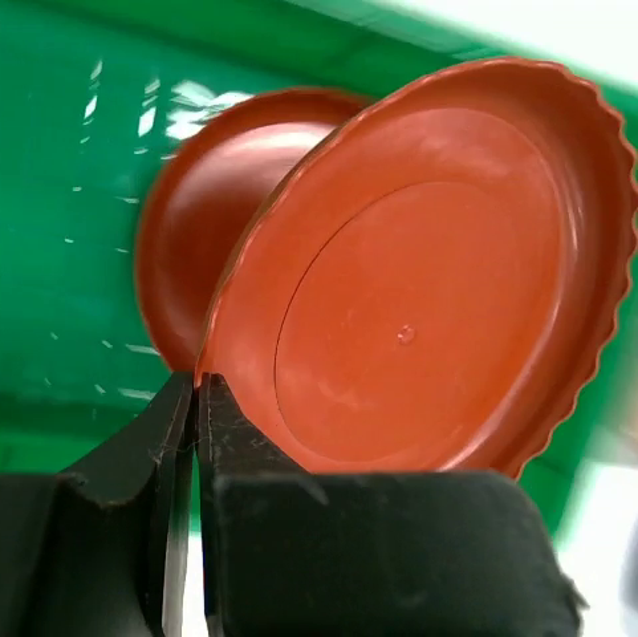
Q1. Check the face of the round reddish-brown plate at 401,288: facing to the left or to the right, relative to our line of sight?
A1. right

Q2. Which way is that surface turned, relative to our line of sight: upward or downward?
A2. down

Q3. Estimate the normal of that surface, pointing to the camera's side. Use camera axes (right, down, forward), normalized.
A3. x=0.54, y=0.34, z=-0.77

